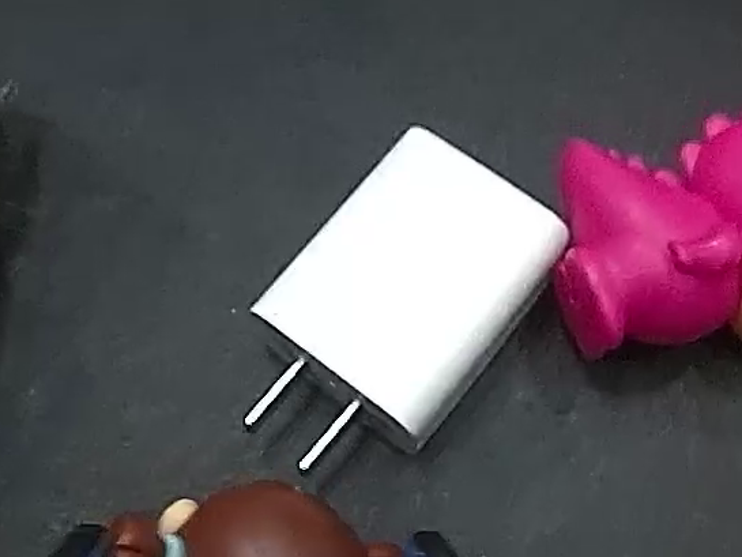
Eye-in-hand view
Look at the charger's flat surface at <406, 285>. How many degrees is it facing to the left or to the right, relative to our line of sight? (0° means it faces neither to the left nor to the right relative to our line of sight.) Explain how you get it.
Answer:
Normal (right, down, forward): x=-0.05, y=-0.38, z=-0.92
Result: left by 1 deg
